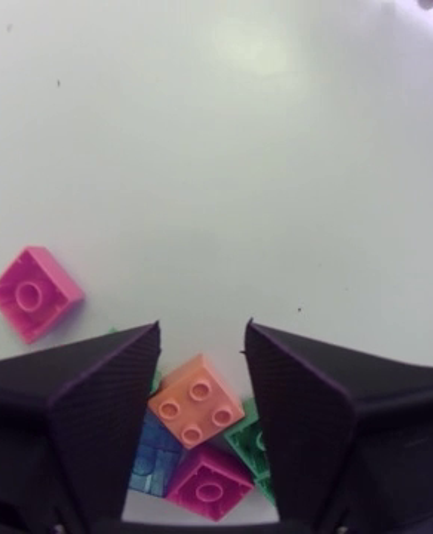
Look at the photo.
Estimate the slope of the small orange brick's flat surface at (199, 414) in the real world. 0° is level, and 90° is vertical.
5°
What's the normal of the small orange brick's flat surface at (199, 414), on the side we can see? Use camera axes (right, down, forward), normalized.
(0.03, -0.04, -1.00)
